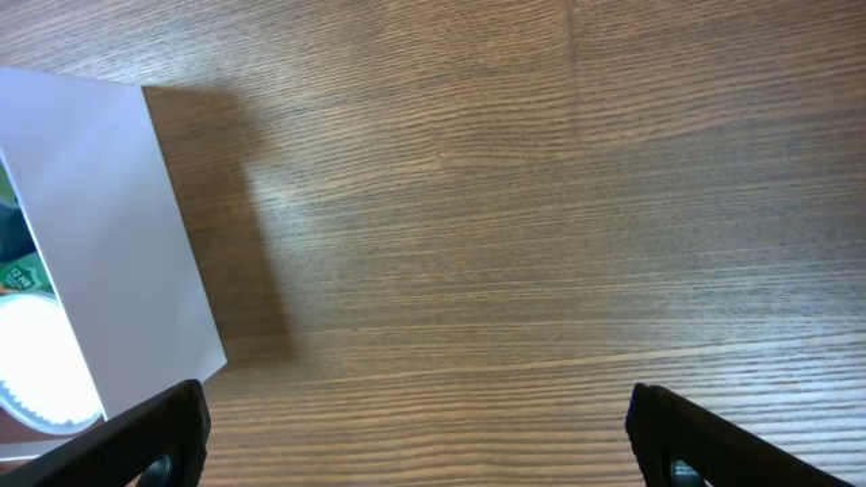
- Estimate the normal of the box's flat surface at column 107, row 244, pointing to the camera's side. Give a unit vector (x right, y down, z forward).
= (0.97, -0.17, -0.17)
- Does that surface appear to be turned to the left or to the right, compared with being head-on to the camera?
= right
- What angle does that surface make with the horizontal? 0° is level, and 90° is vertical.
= 88 degrees
